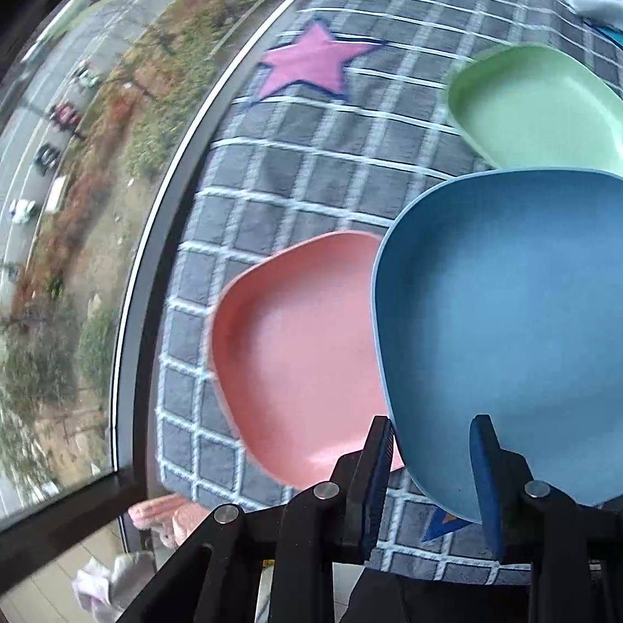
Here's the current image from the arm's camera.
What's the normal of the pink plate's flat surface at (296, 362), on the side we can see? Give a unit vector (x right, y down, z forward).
(-0.29, -0.07, -0.95)
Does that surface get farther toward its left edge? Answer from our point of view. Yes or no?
yes
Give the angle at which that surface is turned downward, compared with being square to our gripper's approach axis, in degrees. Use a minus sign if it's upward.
-14
